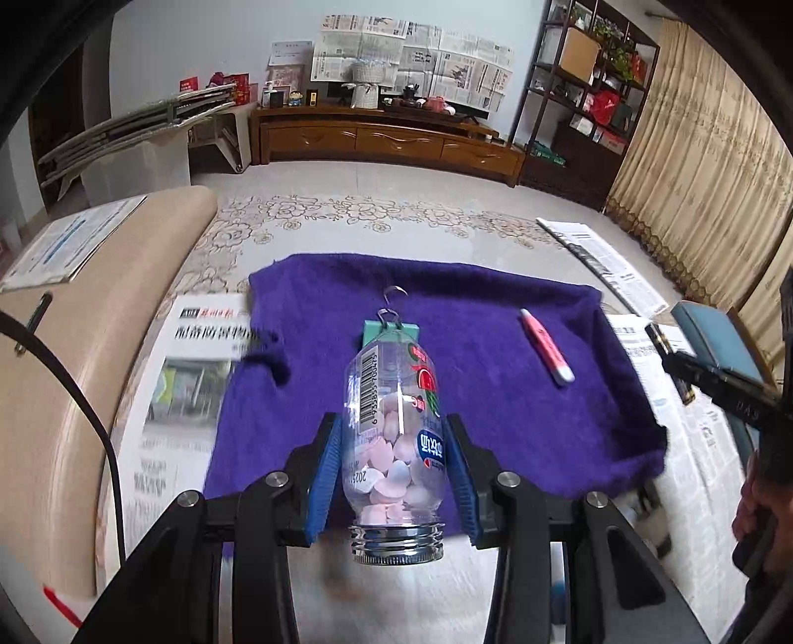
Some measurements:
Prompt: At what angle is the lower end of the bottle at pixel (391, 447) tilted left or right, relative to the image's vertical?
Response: 0 degrees.

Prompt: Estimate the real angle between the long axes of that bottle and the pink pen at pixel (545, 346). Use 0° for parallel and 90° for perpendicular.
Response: 18 degrees.

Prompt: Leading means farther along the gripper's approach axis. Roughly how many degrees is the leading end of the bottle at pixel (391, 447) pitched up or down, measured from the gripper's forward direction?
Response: Up by 48 degrees.

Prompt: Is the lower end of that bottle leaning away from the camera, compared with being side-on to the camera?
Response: No.

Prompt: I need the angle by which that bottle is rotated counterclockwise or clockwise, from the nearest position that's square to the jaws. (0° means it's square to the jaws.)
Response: 0 degrees.

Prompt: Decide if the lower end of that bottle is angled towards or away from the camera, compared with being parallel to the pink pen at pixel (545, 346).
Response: Away.

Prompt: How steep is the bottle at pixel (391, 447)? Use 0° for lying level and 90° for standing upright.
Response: 13 degrees.

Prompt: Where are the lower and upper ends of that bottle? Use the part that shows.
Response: (390, 564) and (391, 327)

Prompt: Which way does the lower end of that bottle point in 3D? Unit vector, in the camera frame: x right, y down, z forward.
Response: (0.00, 0.86, -0.52)

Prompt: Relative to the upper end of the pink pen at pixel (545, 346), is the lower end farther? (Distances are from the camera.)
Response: No.

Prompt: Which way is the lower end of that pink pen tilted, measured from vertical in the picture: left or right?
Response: Right.

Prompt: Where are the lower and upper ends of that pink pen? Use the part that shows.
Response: (568, 384) and (521, 309)

